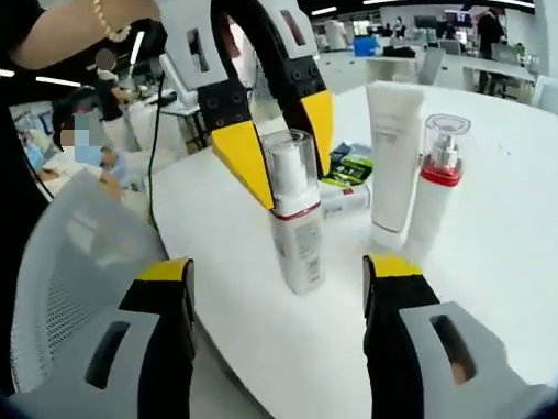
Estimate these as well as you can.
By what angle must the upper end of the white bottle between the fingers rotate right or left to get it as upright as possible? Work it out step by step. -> Ends: upper column 290, row 130; lower column 301, row 294
Axis, lower to upper (right, down, forward): x=-0.09, y=-0.84, z=-0.53
Up: x=-0.19, y=-0.77, z=-0.61
Result: Turn it 6° left.
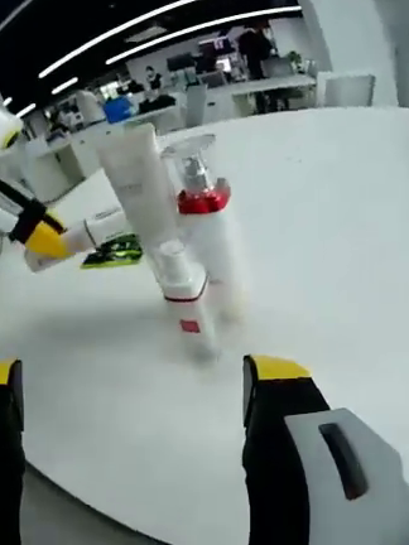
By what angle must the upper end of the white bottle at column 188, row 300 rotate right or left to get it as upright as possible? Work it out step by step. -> Ends: upper column 166, row 241; lower column 209, row 359
Axis, lower to upper (right, down, forward): x=-0.25, y=-0.79, z=-0.56
Up: x=-0.23, y=-0.73, z=-0.64
Result: 0°.
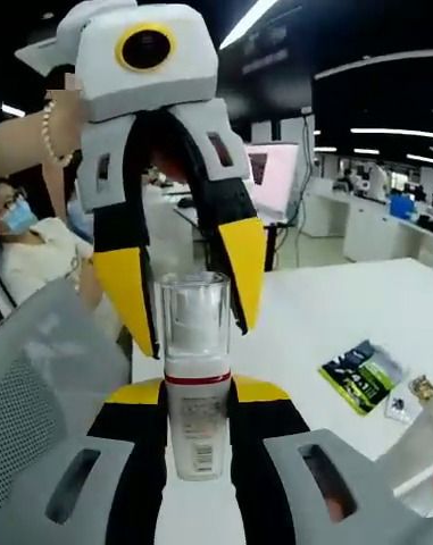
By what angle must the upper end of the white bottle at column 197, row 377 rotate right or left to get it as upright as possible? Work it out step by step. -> Ends: upper column 196, row 272; lower column 198, row 479
Axis, lower to upper (right, down, forward): x=0.00, y=-1.00, z=-0.10
Up: x=0.01, y=-0.91, z=-0.42
Result: Turn it 1° left.
